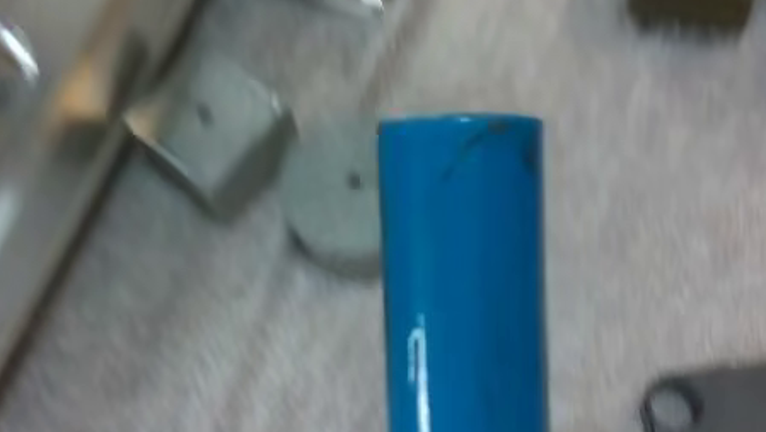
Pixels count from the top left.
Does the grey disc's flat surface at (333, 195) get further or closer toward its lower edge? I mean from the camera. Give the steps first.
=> Normal (right, down, forward): [-0.17, -0.36, -0.92]
Result: Closer
